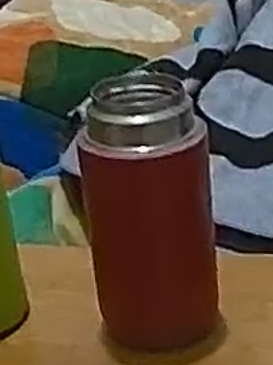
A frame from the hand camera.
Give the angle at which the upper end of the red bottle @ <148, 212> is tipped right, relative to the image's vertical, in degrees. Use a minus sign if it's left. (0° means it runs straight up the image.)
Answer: -4
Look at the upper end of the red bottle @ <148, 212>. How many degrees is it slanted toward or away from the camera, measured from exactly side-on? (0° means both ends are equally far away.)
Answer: 26° toward
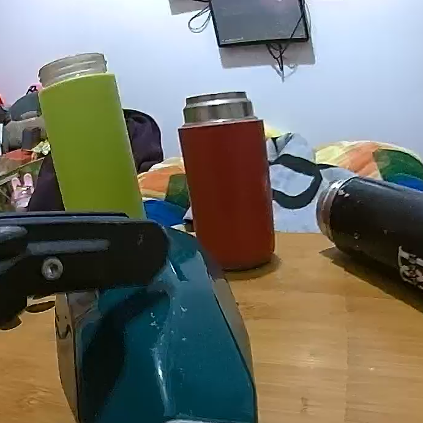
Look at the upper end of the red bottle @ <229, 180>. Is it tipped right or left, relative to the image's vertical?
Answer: Left
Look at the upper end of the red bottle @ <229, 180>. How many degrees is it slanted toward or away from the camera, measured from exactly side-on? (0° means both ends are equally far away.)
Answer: 9° toward
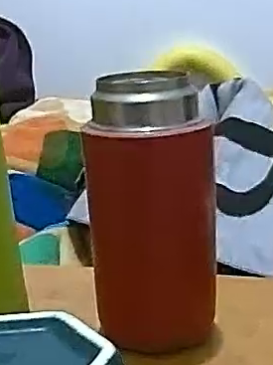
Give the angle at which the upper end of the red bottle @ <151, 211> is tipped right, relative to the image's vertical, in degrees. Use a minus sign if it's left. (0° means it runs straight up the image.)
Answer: -3
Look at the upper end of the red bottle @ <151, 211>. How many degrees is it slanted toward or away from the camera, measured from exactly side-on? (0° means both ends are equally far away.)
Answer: 19° toward
